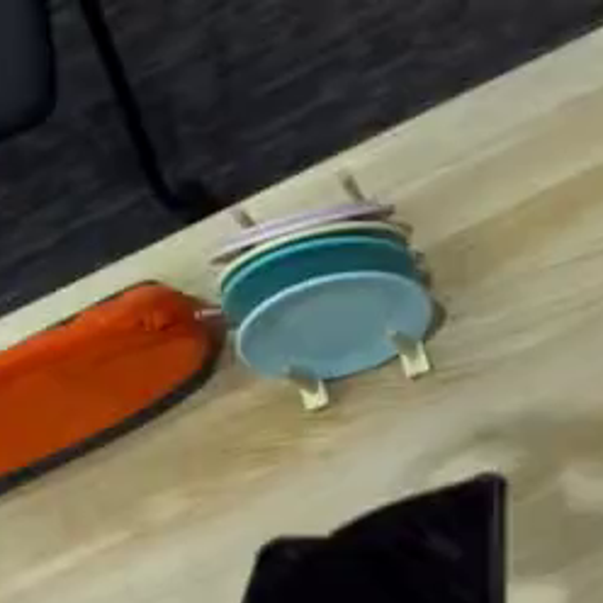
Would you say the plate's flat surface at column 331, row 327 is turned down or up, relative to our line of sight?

Down

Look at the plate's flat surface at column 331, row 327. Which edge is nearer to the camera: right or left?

Left

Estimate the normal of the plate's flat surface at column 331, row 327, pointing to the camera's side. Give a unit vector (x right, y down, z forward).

(0.20, 0.81, -0.55)

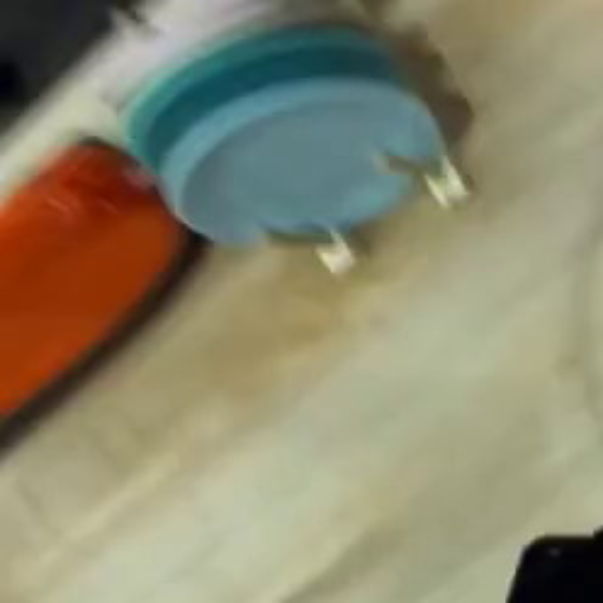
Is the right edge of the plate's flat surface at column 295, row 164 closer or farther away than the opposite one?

Farther away

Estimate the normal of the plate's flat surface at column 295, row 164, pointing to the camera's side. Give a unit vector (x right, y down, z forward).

(0.35, 0.84, -0.42)

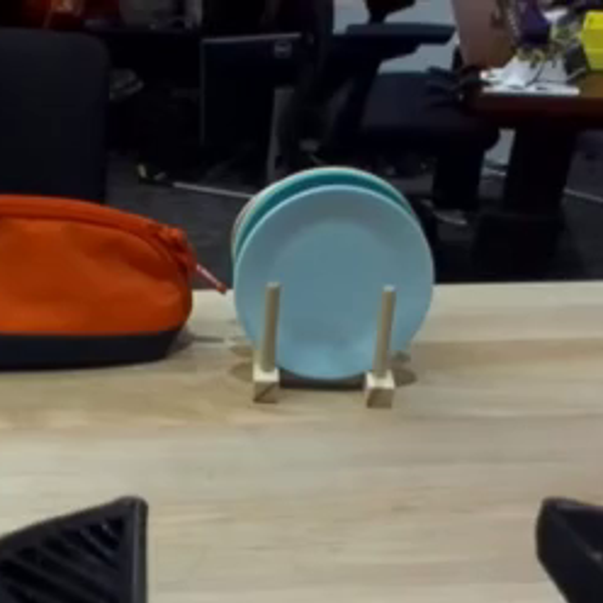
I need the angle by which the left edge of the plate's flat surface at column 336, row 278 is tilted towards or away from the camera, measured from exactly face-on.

6° towards

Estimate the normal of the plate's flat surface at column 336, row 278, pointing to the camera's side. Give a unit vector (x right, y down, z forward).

(0.07, 0.28, -0.96)

